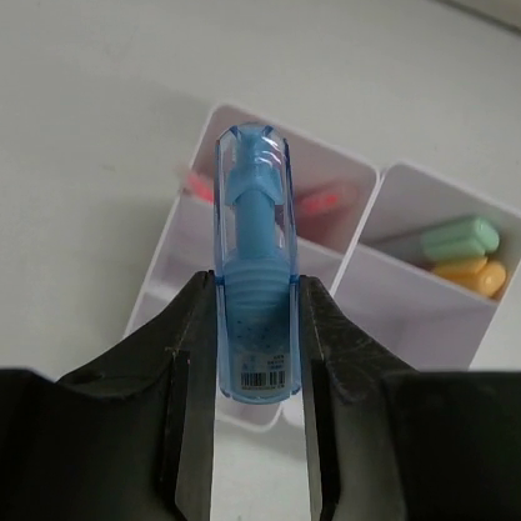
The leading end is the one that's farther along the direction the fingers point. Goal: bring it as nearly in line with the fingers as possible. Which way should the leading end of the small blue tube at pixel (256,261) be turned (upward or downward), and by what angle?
Turn it down by 42 degrees.
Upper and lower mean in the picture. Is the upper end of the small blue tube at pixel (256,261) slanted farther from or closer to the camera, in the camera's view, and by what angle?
Closer by 7 degrees.
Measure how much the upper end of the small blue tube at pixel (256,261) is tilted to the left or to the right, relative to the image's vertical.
Left by 4 degrees.
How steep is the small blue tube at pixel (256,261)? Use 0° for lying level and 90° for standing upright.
18 degrees.
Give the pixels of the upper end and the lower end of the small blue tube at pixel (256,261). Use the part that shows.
(247,124) and (266,403)
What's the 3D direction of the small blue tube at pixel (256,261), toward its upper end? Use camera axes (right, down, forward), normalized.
(-0.07, -0.99, -0.11)
